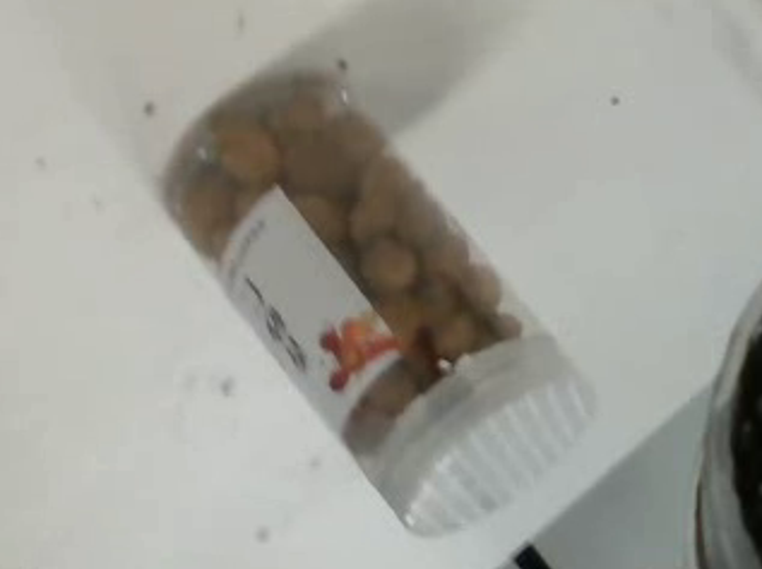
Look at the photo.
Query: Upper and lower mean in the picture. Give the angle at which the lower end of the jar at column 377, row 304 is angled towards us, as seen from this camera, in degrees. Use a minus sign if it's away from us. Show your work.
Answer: Ends: lower column 518, row 494; upper column 225, row 99
Axis, upper to lower (right, down, forward): (0.53, 0.73, -0.44)
Result: 26
